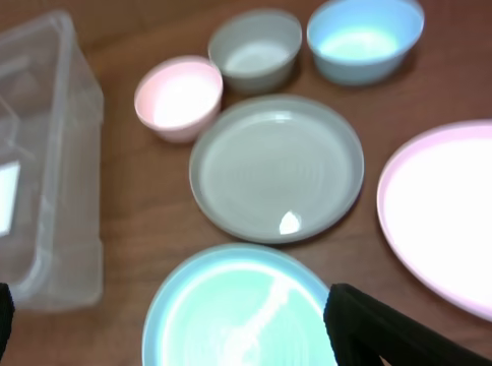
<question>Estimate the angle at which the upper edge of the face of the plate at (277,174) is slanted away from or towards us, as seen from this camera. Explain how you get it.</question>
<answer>Normal (right, down, forward): x=-0.11, y=-0.48, z=-0.87
Result: 30° away from us.</answer>
